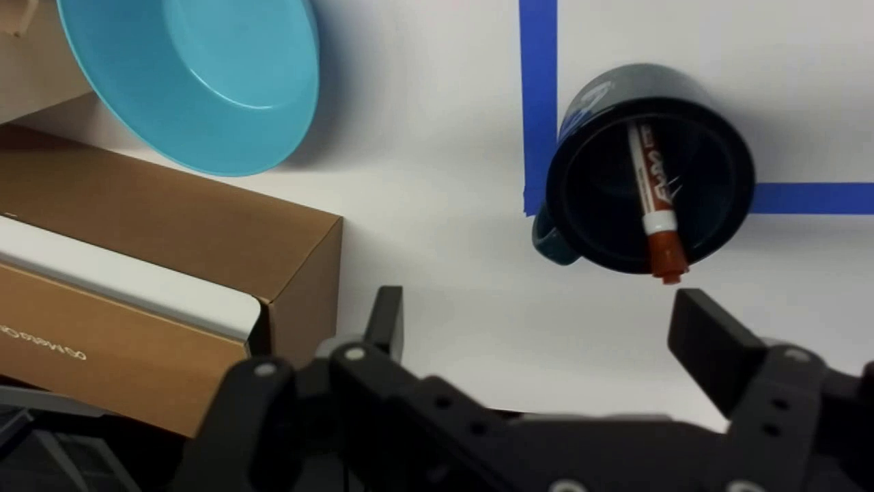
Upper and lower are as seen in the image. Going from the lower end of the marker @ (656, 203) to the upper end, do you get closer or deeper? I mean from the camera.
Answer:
Deeper
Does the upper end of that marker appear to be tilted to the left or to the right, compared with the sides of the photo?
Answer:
To the left
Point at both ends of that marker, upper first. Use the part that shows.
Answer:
(639, 123) and (673, 284)
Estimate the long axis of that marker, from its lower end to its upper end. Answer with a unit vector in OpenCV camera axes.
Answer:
(-0.08, -0.96, 0.28)
